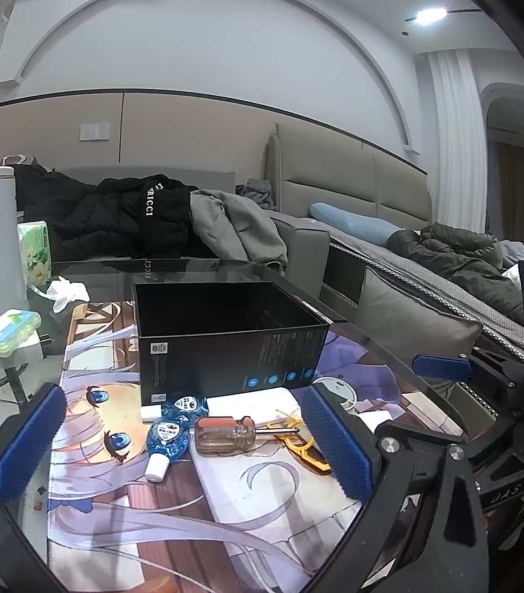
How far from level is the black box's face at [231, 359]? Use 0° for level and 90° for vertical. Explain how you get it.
Normal (right, down, forward): x=0.45, y=0.38, z=-0.81
Up: x=0.16, y=-0.92, z=-0.35
Result: 90°

